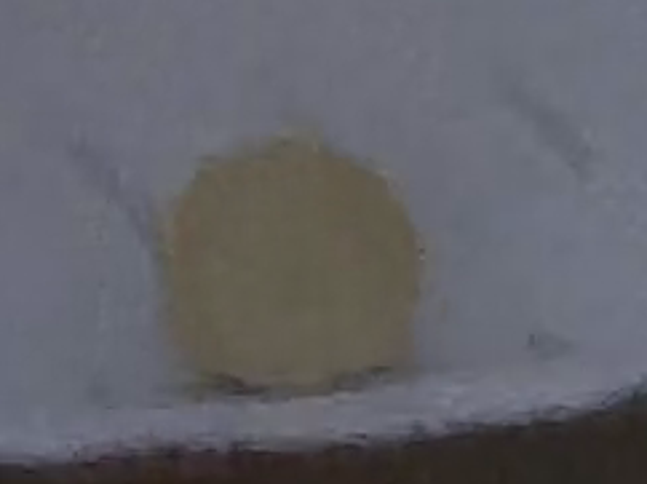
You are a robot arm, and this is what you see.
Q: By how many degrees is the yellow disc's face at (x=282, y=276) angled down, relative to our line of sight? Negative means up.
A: 4
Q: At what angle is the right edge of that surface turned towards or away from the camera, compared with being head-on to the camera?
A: away by 2 degrees
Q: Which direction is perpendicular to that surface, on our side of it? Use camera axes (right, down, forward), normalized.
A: (0.05, 0.05, -1.00)
